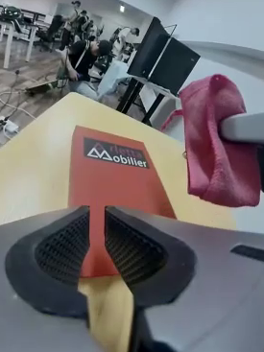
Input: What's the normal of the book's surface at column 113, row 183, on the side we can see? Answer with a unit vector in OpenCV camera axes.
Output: x=0.50, y=-0.57, z=-0.65
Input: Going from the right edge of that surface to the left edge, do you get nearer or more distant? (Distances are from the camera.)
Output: nearer
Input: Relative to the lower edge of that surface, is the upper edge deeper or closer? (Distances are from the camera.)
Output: deeper
